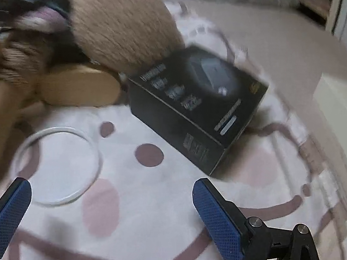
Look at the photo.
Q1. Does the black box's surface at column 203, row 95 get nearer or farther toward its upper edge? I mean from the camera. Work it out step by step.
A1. Normal (right, down, forward): (0.12, -0.58, -0.80)
Result: farther

